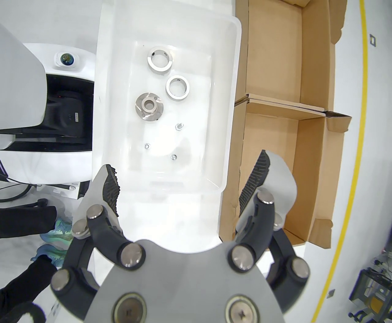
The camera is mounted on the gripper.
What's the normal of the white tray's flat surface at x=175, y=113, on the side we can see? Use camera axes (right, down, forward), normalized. [0.22, 0.13, -0.97]
